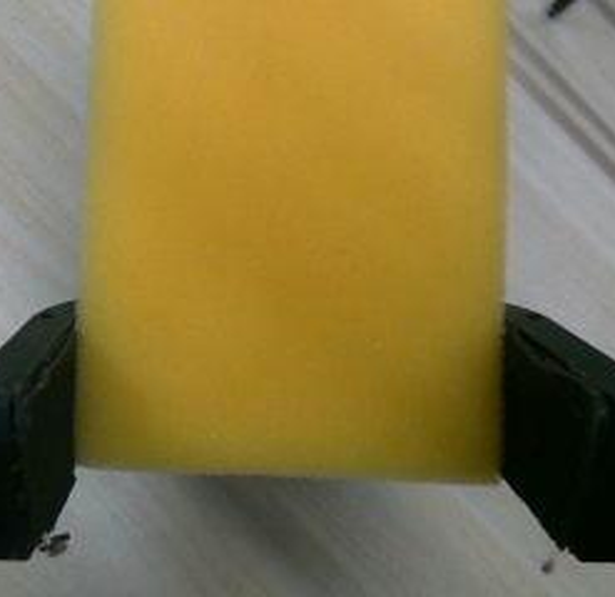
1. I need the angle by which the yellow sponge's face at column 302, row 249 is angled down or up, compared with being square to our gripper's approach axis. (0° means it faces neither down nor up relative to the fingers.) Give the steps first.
Normal (right, down, forward): [0.11, -0.01, -0.99]
Fingers: [-0.13, -0.31, 0.94]
Result: up by 18°
